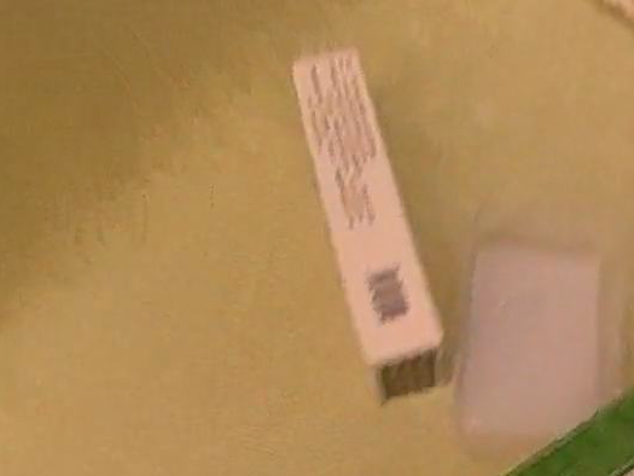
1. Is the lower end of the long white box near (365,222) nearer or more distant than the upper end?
nearer
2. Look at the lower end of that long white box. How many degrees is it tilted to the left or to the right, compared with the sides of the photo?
16° right
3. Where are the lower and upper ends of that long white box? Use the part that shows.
(415,391) and (320,52)
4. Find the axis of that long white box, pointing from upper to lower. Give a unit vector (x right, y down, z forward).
[0.24, 0.87, -0.43]
